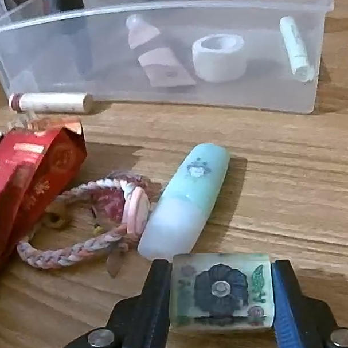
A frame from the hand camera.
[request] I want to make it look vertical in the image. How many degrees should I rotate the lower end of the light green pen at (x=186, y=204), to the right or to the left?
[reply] turn it right by 28 degrees
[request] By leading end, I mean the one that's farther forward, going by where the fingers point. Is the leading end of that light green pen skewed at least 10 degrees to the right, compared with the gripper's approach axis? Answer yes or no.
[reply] yes
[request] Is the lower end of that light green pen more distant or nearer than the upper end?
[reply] nearer
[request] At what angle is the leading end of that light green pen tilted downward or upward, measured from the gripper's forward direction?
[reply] up by 33 degrees
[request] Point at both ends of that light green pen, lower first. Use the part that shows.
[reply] (x=154, y=262) and (x=218, y=145)
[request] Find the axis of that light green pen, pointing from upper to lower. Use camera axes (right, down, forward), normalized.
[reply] (-0.42, 0.68, -0.61)
